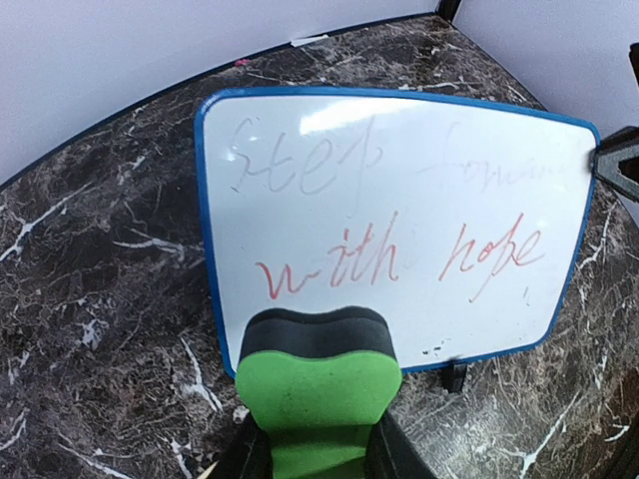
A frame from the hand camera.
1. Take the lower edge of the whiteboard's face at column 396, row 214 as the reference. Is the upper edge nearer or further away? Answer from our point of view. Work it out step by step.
Normal (right, down, forward): (0.11, 0.38, -0.92)
Result: nearer
